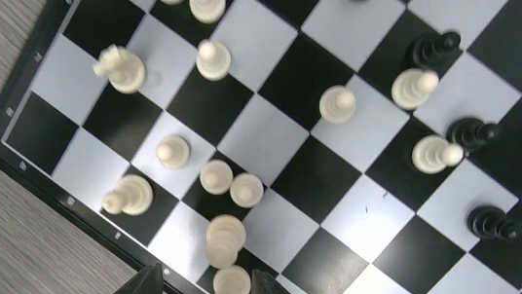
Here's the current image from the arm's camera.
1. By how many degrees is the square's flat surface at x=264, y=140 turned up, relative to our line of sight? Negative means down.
1
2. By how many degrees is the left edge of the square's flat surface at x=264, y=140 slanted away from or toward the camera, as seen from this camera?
0 deg
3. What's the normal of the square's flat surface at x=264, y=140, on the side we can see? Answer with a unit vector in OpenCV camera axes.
x=-0.02, y=0.00, z=-1.00
